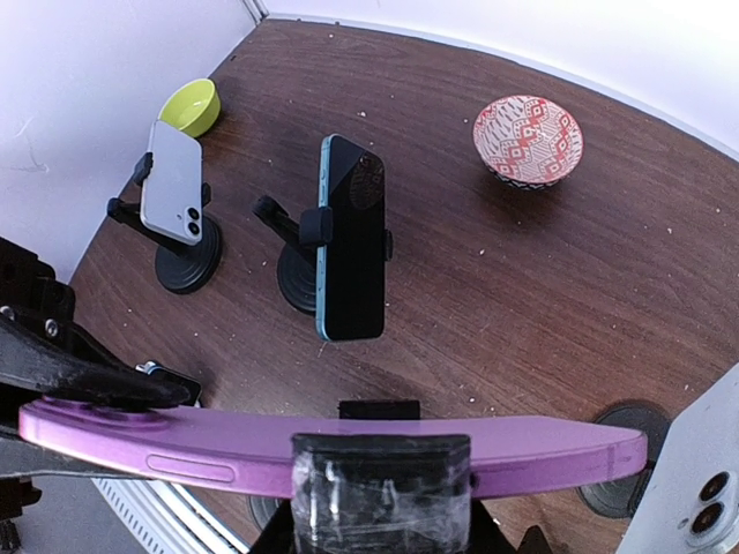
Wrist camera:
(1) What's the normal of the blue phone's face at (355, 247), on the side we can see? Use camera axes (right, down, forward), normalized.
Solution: (0.80, -0.05, -0.60)
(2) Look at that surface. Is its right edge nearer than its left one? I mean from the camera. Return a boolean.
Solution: false
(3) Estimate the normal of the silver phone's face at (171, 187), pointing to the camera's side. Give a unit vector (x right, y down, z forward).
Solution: (0.83, -0.41, -0.37)
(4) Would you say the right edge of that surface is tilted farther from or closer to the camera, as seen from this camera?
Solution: farther from the camera
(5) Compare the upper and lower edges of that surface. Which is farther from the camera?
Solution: the upper edge
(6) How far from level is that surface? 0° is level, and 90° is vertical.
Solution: 75°
